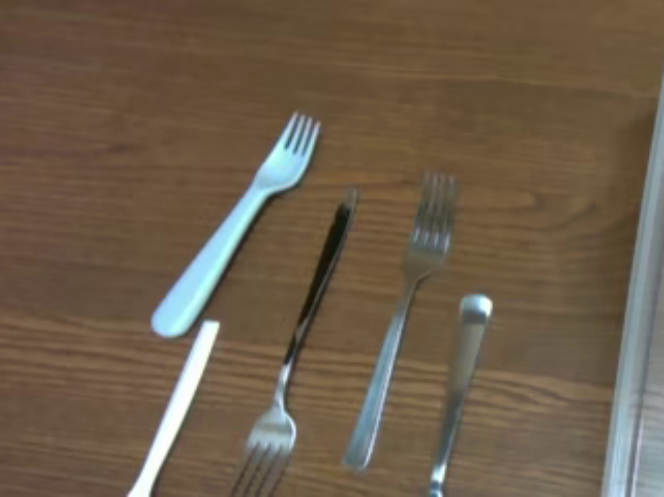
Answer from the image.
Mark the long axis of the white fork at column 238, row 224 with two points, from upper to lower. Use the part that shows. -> column 314, row 120 and column 159, row 333
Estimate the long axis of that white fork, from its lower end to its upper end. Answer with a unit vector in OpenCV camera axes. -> [0.51, -0.81, 0.29]
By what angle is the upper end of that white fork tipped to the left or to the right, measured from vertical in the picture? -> 36° to the right.
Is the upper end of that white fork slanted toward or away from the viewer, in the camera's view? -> Away from the viewer.
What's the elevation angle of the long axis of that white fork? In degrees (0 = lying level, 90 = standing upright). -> 1°.
